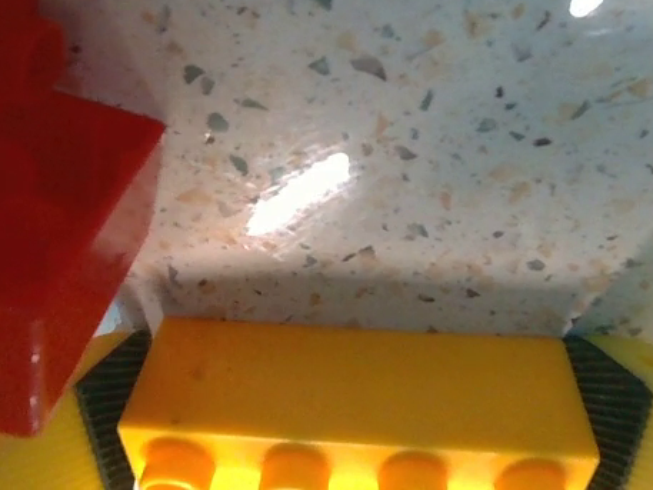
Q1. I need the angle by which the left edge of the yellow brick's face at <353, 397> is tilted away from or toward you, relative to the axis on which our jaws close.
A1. toward me by 3°

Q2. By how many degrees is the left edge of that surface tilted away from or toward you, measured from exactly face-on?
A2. toward me by 2°

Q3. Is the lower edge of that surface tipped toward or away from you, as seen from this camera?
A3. toward me

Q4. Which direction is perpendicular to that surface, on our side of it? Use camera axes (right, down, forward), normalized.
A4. x=0.00, y=-0.71, z=-0.70

